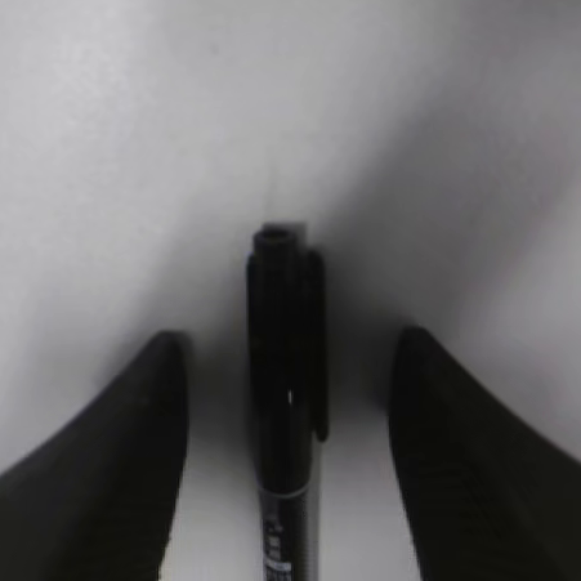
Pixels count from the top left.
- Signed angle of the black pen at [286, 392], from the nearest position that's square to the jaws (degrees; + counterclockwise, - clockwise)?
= -1
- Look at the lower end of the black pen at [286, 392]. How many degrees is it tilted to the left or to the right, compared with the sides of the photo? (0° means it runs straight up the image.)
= 1° left
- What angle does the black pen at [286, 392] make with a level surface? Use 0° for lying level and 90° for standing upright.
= 2°
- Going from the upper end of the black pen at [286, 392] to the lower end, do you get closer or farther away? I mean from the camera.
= Farther away
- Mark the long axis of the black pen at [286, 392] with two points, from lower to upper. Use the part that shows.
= [284, 580] and [288, 227]
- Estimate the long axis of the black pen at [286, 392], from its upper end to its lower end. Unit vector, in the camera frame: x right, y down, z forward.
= x=-0.01, y=0.92, z=0.39
